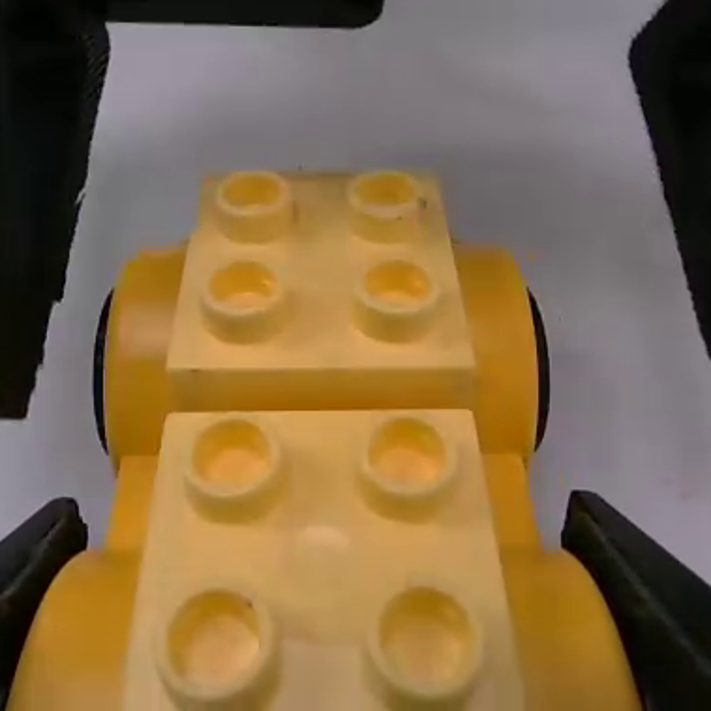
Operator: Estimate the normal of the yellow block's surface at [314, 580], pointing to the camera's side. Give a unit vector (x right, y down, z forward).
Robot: x=0.03, y=-0.61, z=-0.79
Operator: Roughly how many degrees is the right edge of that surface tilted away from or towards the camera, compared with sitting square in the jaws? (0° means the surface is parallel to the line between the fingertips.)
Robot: 0 deg
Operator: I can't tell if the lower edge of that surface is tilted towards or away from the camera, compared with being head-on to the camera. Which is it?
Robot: Towards the camera
